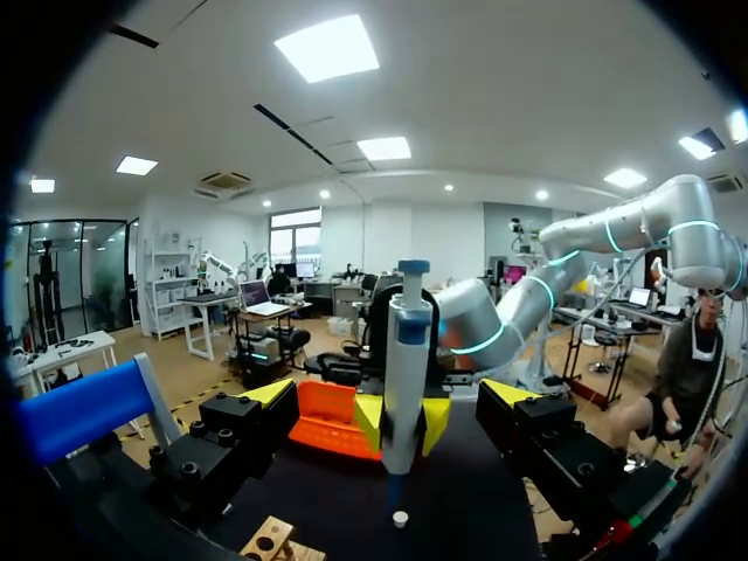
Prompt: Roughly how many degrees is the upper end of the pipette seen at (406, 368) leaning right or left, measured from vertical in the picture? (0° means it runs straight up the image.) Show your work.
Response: Ends: upper (416, 258); lower (391, 477)
Result: 7 deg right.

